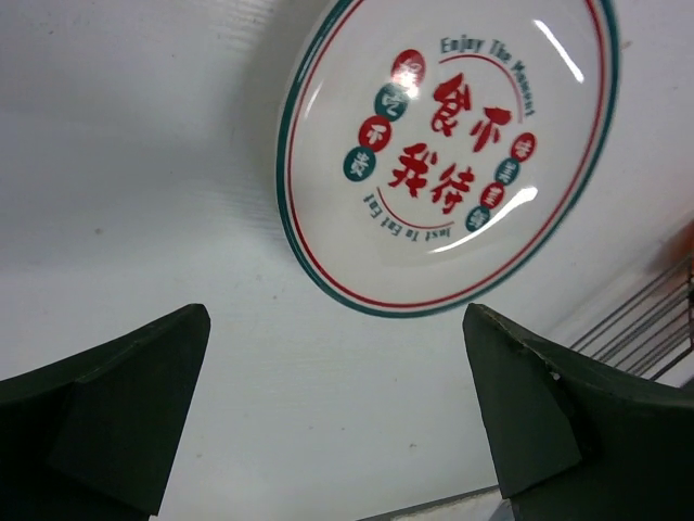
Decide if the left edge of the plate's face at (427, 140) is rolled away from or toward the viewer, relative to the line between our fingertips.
Toward.
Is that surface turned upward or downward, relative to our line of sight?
Down.
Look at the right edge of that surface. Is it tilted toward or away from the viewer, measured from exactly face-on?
Away.
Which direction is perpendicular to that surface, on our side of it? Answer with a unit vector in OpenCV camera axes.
x=0.38, y=0.49, z=-0.78
